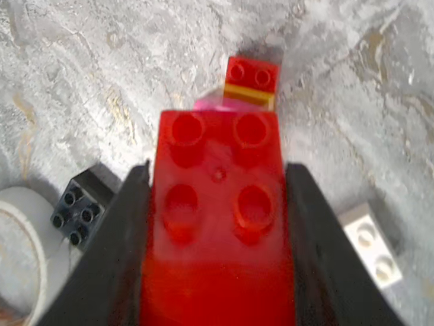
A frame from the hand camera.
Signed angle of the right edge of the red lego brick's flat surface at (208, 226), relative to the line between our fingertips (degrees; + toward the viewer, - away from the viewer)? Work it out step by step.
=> Normal (right, down, forward): x=0.00, y=-0.19, z=-0.98
Line between the fingertips: x=1.00, y=0.01, z=-0.01
Result: 0
